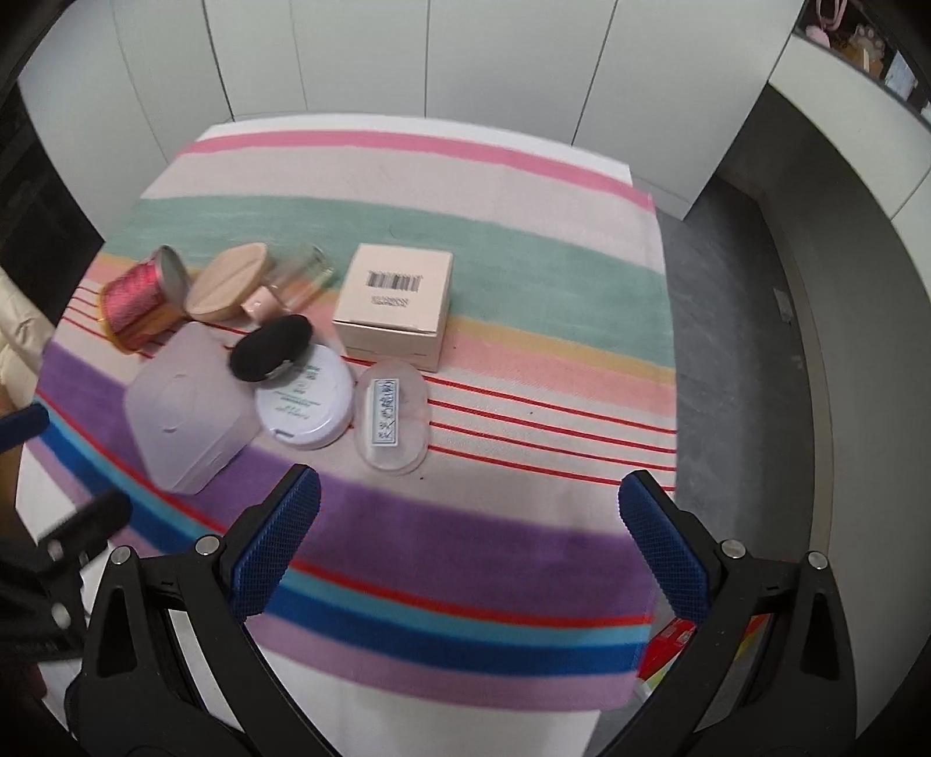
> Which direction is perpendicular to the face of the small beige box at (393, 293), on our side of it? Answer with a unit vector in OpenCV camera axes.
x=0.07, y=-0.36, z=-0.93
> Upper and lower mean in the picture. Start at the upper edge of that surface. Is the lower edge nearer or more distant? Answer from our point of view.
Nearer
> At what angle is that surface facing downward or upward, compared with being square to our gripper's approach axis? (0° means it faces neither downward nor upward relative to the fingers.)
38 degrees up
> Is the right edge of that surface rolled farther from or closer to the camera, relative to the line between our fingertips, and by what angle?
4 degrees farther
